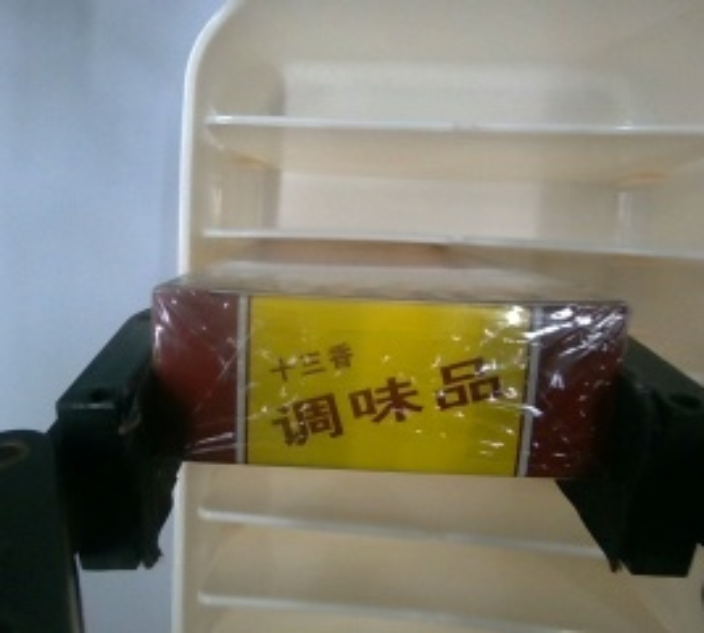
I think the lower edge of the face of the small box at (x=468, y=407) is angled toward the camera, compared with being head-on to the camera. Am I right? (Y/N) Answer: N
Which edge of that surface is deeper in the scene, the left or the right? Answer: right
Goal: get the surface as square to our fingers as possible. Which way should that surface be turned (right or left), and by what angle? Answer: turn it left by 2°
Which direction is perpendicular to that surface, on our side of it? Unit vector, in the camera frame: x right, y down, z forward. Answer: [0.12, 0.17, -0.98]
